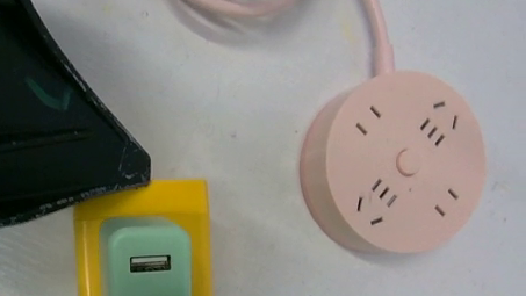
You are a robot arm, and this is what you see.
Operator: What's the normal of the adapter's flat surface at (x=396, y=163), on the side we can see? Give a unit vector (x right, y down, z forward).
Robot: x=0.38, y=-0.19, z=-0.91
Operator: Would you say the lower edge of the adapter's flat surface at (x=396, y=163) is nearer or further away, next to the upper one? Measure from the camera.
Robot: nearer
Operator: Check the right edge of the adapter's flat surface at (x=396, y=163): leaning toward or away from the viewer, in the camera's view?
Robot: away
